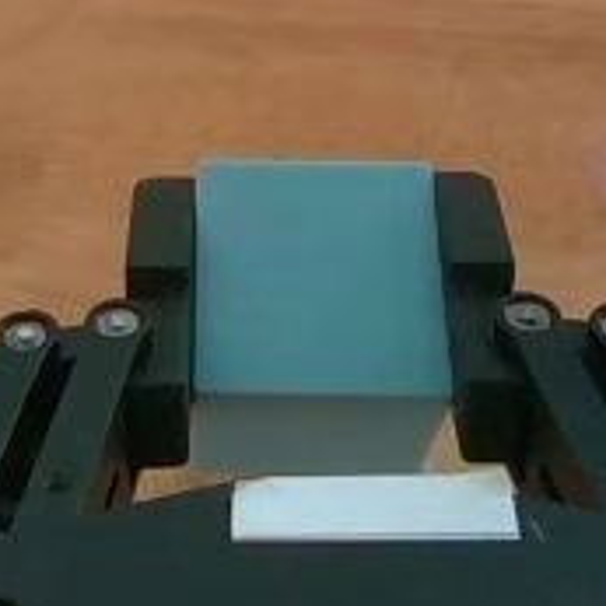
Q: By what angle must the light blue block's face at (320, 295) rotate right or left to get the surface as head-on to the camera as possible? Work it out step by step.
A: Normal (right, down, forward): [0.00, -0.52, -0.86]
Result: 0°.
